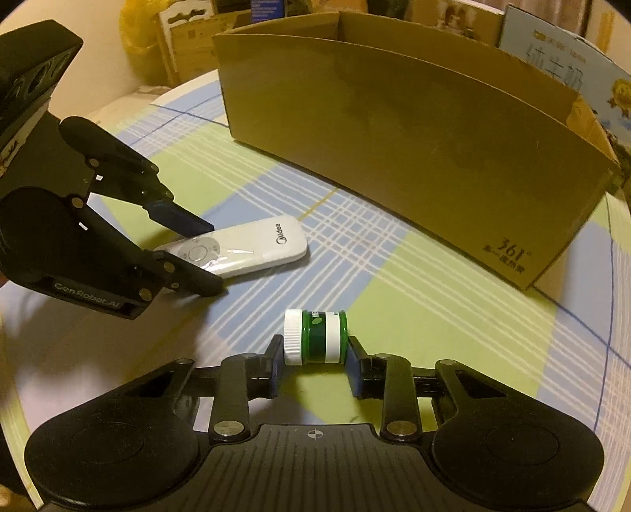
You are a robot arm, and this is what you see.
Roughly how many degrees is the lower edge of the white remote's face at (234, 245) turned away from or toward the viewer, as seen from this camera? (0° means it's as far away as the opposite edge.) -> 38 degrees toward the viewer.
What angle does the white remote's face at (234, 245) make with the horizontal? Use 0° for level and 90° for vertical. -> 3 degrees.
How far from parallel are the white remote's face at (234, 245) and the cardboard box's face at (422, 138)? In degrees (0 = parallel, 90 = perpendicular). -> 88 degrees.
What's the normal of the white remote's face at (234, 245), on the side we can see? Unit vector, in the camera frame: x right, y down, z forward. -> x=0.04, y=-0.58, z=-0.81
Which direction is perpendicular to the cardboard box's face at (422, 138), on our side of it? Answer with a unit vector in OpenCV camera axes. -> x=-0.62, y=0.65, z=-0.45
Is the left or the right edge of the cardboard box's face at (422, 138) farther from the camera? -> The left edge.
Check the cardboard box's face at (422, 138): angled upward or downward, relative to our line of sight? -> Downward.
